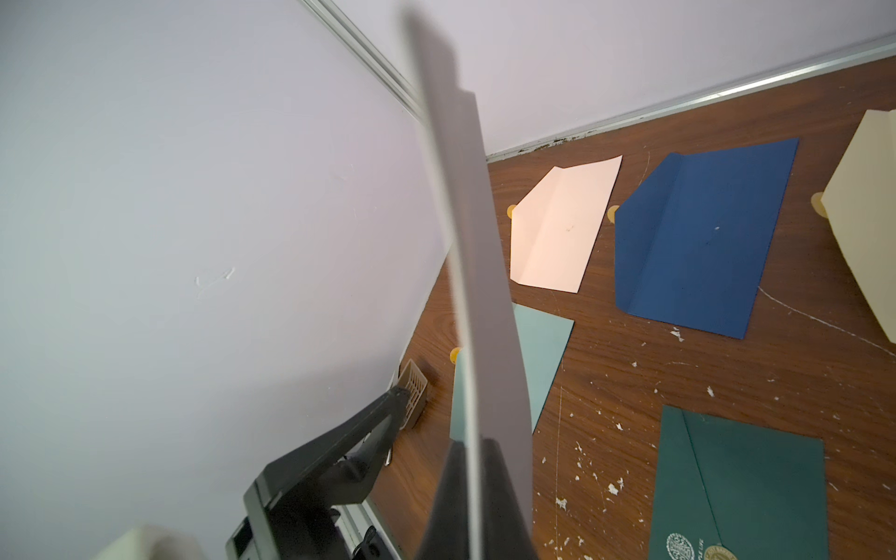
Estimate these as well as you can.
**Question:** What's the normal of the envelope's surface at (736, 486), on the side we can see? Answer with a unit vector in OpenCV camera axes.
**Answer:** (-0.69, -0.49, -0.54)

